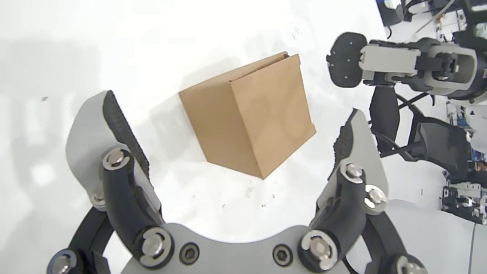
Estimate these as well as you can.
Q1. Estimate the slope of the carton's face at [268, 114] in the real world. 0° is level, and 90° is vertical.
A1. 4 degrees

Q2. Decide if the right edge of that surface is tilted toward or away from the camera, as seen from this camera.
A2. away from the camera

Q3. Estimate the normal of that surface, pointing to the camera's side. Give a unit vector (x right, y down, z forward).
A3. x=0.69, y=0.13, z=-0.71

